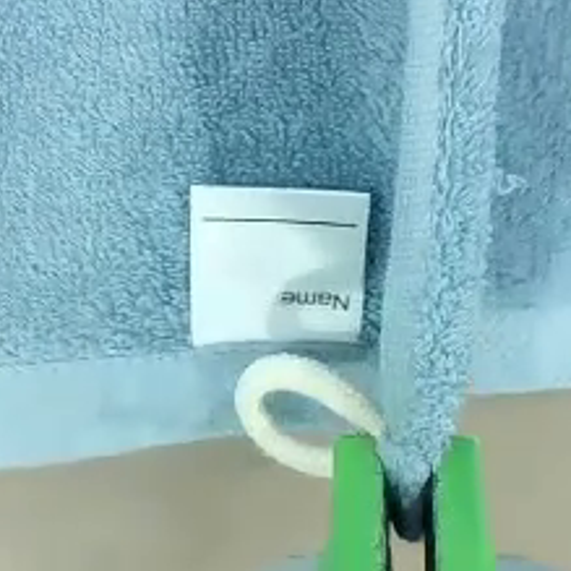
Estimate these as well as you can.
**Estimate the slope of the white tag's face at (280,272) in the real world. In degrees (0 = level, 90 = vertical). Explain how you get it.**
Normal (right, down, forward): (0.00, 0.36, -0.93)
Up: (0.01, 0.35, -0.94)
Result: 1 degree

